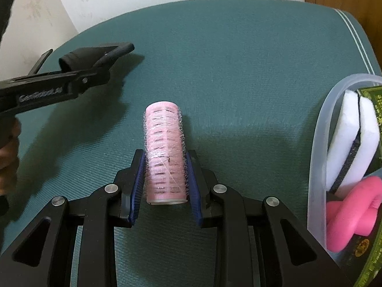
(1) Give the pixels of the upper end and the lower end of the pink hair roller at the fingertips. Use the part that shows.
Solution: column 163, row 101 and column 168, row 204
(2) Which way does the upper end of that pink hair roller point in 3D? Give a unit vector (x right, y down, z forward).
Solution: (-0.11, -0.94, 0.33)
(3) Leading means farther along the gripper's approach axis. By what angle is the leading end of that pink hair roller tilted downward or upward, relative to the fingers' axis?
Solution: up by 44°
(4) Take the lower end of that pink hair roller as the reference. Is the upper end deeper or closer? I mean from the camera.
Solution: deeper
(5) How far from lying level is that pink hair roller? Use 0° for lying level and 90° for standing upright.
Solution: 8°
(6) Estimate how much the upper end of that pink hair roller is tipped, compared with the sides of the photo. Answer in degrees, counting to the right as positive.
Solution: -3
